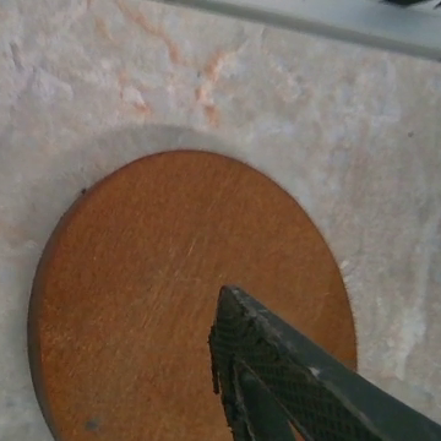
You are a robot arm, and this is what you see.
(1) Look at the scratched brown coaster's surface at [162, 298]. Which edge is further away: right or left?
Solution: Right.
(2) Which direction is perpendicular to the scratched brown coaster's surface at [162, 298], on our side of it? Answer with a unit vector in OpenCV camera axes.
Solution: (0.60, -0.15, -0.78)
